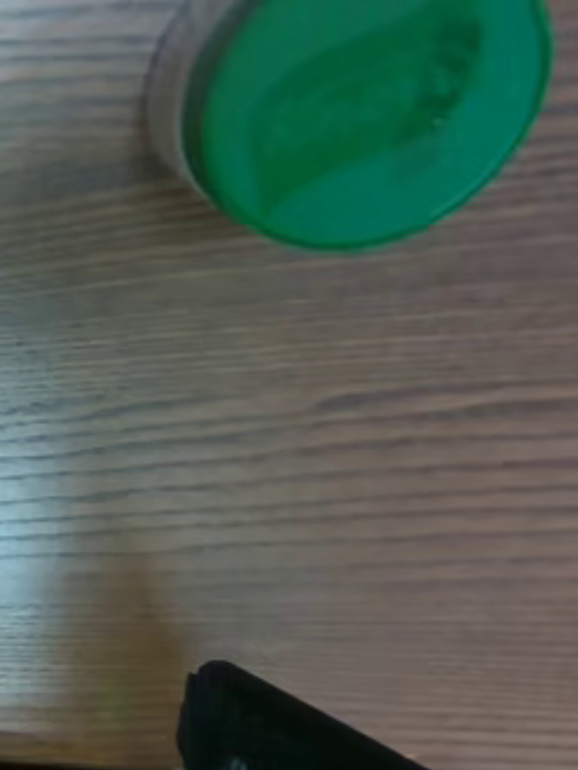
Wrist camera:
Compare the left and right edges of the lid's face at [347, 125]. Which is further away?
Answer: Right.
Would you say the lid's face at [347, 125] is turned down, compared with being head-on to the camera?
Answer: Yep.
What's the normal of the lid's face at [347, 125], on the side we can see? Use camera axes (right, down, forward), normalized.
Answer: [0.13, 0.45, -0.88]
